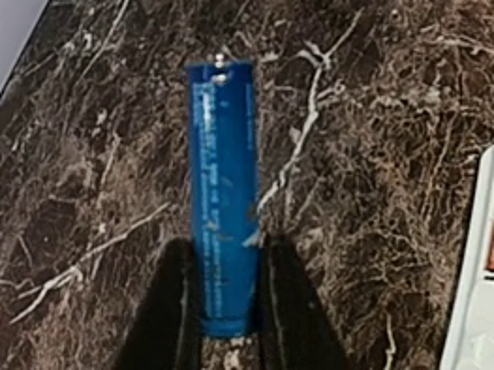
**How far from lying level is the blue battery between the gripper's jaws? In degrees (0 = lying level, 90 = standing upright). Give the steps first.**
Ends: upper (x=222, y=59); lower (x=231, y=337)
Axis, lower to upper (right, down, forward): [-0.04, -0.99, -0.10]
Up: [-0.51, -0.37, -0.77]
Result: 28°.

